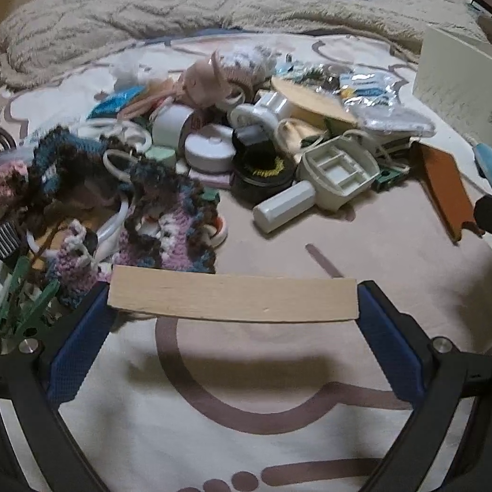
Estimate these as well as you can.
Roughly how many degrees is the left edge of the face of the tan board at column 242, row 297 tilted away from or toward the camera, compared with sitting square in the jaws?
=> 0°.
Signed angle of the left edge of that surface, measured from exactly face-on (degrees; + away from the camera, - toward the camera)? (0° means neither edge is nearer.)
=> -3
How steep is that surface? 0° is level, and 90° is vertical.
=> 16°.
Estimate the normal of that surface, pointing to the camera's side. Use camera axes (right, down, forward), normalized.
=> (0.06, -0.30, -0.95)
